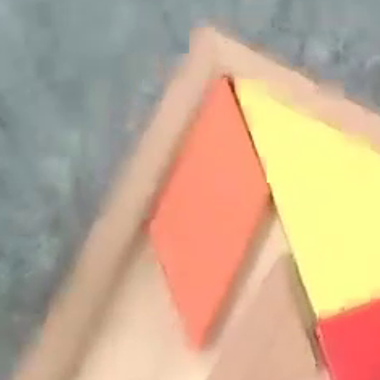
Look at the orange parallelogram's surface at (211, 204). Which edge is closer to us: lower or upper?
The lower edge.
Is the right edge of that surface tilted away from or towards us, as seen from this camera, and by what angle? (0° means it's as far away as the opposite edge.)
2 degrees towards us.
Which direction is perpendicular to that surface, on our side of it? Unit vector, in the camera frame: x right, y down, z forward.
[-0.07, -0.31, -0.95]
